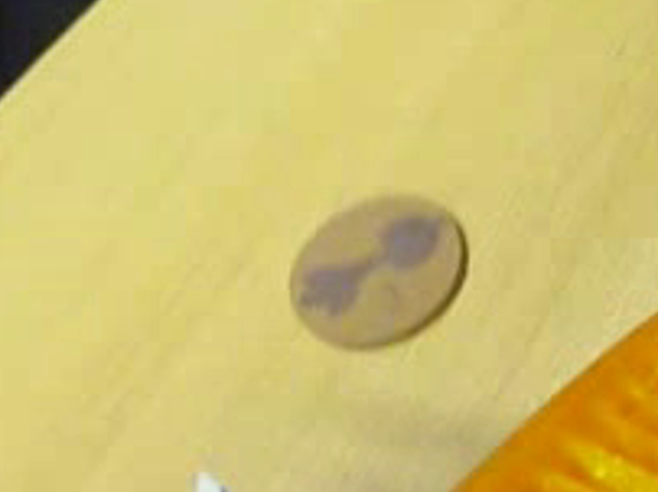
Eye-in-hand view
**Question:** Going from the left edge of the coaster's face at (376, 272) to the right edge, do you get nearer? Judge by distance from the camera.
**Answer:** yes

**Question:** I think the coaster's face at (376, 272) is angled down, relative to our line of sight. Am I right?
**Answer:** no

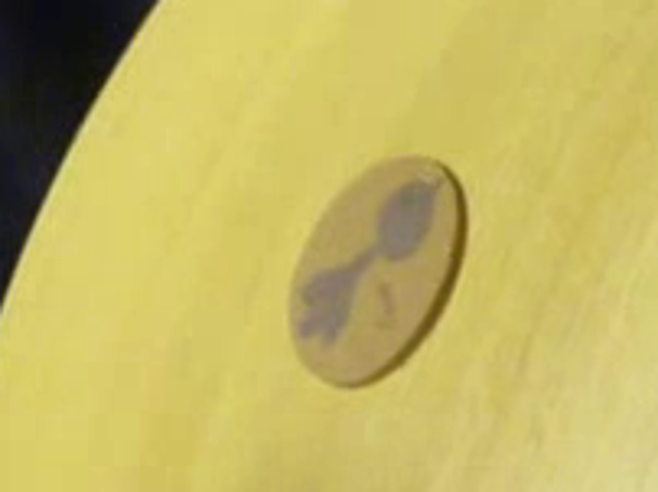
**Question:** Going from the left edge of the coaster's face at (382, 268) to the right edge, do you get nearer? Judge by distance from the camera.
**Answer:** yes

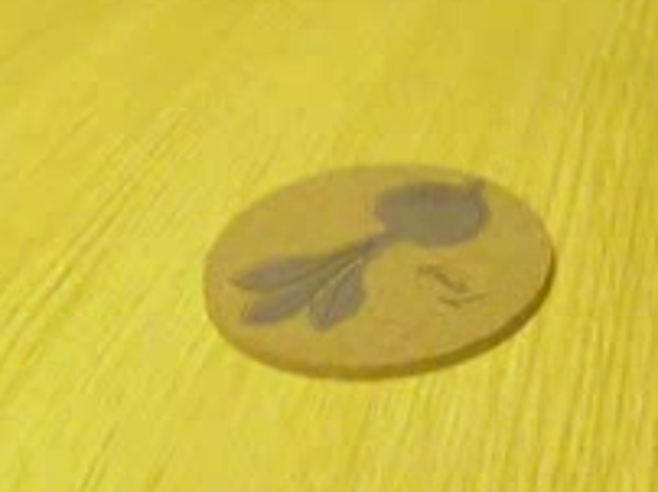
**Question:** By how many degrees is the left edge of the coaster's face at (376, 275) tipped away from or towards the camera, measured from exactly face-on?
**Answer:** 8 deg away from the camera

